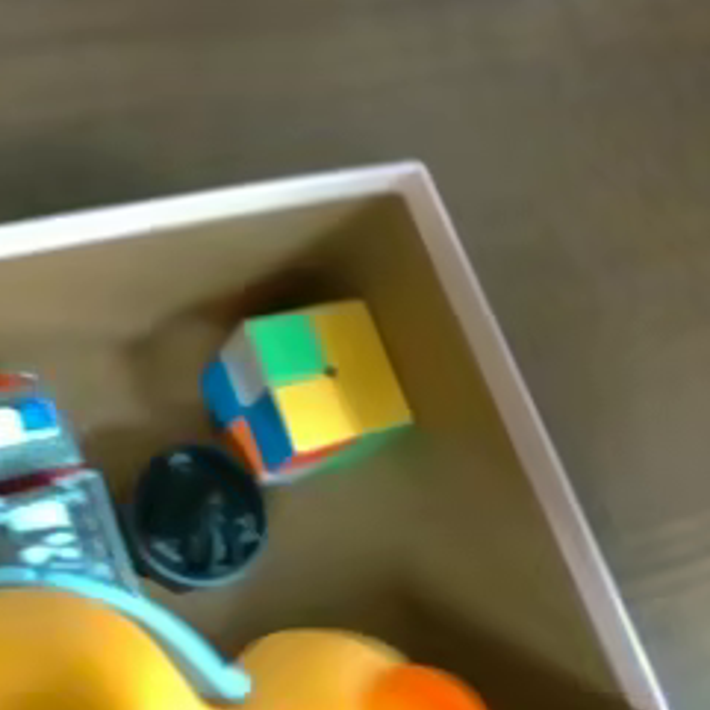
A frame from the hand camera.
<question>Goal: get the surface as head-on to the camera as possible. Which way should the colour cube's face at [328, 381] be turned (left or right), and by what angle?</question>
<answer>Turn it left by 26°</answer>
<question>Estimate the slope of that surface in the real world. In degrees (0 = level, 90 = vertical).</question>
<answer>1°</answer>
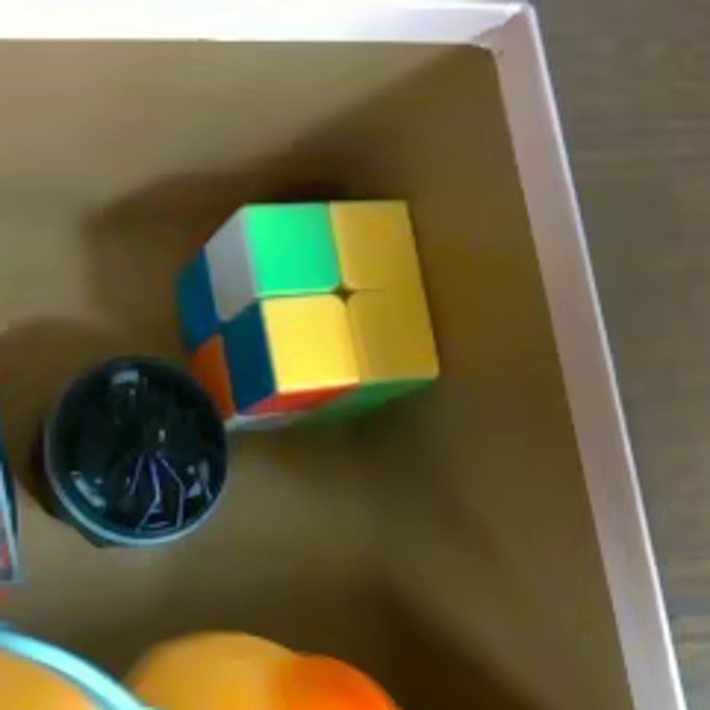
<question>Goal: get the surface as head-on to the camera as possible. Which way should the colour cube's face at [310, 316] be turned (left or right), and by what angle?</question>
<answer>Turn it left by 27°</answer>
